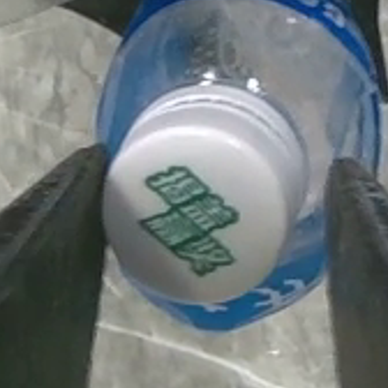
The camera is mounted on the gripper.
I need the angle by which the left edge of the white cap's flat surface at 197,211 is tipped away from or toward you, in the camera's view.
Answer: 7 deg away.
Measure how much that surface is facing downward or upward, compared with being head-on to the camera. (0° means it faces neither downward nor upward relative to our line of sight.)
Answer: 26 deg down.
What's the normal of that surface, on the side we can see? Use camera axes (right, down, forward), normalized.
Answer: [-0.11, 0.42, -0.90]
